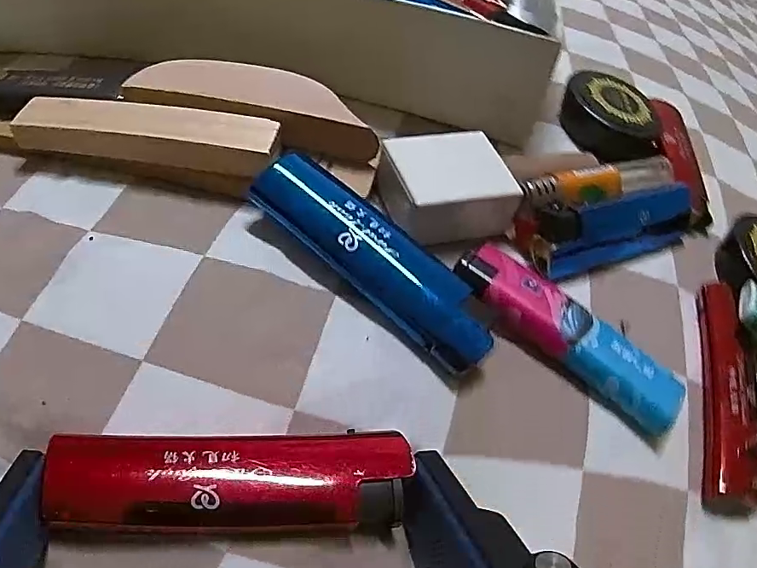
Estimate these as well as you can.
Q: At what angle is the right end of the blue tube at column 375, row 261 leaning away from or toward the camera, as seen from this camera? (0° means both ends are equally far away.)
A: Toward by 15°.
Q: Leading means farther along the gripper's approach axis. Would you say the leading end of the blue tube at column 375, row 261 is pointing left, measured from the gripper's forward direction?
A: Yes.
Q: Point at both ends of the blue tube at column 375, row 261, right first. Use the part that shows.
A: column 482, row 359 and column 263, row 169
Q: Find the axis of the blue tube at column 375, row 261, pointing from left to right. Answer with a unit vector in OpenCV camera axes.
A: [0.74, 0.65, -0.20]
